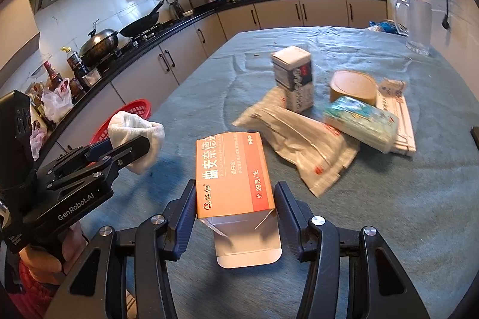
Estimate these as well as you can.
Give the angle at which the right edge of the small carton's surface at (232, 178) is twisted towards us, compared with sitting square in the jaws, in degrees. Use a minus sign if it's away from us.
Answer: 8
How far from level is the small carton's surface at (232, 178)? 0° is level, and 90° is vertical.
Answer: 11 deg
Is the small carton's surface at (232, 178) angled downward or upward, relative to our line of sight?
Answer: upward
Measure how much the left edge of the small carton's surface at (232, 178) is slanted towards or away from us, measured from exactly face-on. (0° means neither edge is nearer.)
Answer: 9 deg away from us
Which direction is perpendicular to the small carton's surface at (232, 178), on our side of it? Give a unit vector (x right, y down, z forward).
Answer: [-0.12, -0.48, -0.87]
